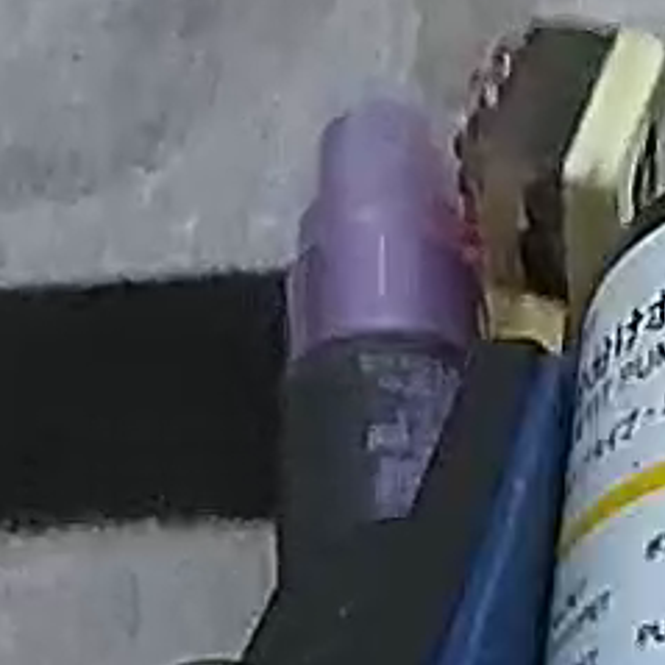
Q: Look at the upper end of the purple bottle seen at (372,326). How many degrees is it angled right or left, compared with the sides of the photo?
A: 7° right
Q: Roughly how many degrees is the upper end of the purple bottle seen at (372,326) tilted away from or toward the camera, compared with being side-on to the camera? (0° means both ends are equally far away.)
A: 46° away
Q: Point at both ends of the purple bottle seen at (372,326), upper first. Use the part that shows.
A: (403,96) and (348,556)
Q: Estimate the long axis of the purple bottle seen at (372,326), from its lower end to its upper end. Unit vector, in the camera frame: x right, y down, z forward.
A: x=0.11, y=-0.70, z=0.71
